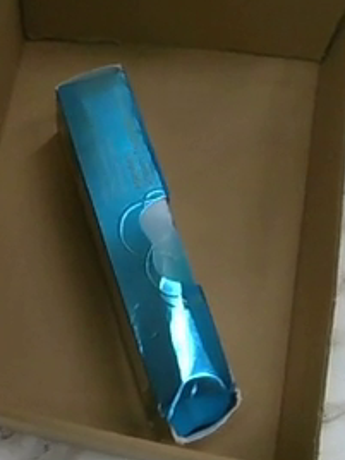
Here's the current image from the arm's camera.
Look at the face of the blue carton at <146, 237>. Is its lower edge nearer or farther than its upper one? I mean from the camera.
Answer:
nearer
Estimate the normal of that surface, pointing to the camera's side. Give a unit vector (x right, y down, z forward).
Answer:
[0.09, -0.38, -0.92]
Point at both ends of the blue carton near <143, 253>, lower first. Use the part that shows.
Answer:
<204, 438> and <83, 74>
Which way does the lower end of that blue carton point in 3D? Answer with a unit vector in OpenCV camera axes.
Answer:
[0.31, 0.89, -0.33]
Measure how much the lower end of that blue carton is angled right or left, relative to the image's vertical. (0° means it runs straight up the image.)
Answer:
18° right
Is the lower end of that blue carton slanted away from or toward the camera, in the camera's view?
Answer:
toward the camera
